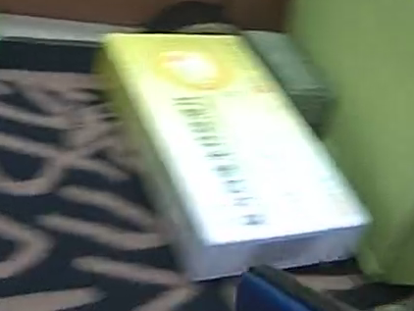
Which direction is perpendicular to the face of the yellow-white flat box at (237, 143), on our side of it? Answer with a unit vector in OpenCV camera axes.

x=0.28, y=-0.74, z=-0.61

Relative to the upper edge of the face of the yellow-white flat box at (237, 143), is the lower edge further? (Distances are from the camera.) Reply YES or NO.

NO

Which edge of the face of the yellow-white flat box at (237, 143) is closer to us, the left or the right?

the left edge

